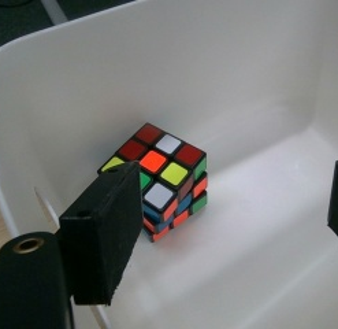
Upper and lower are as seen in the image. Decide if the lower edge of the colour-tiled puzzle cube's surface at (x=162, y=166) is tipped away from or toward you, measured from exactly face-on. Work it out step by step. Normal (right, down, forward): x=-0.08, y=-0.54, z=-0.84
Result: Toward me
